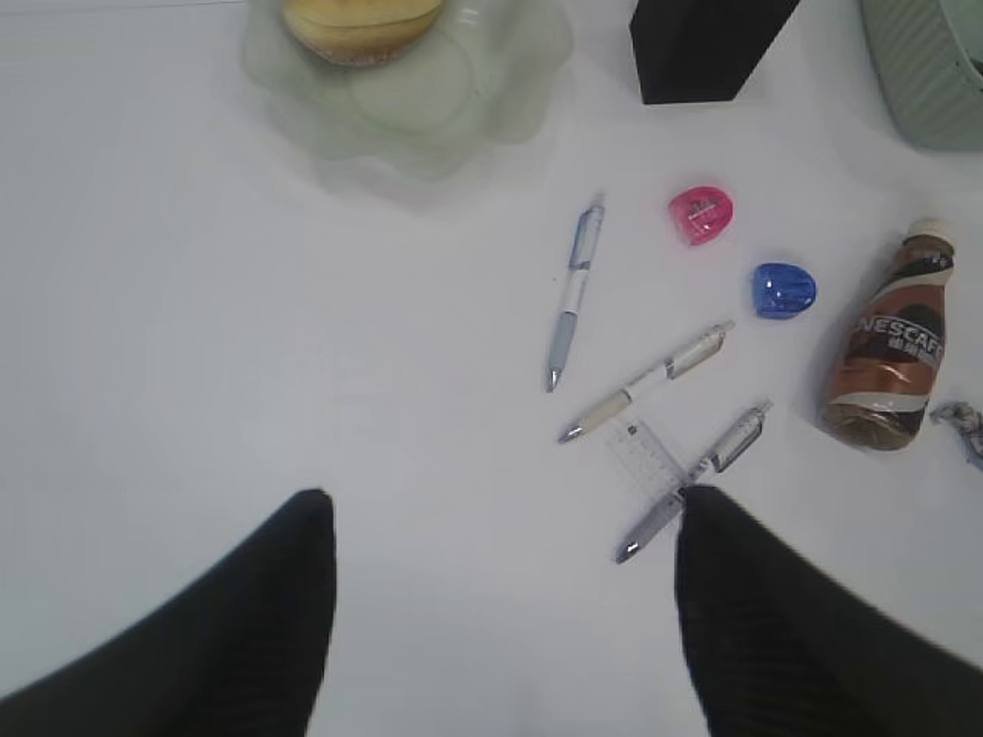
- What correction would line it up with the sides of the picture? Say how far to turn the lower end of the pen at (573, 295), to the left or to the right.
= turn it 13° to the right
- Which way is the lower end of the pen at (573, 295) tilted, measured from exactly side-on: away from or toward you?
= toward me
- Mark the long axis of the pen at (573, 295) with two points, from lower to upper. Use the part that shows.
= (549, 392) and (596, 195)
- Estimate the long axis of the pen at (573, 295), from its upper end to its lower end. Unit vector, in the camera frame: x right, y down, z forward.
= (-0.25, 0.93, -0.27)
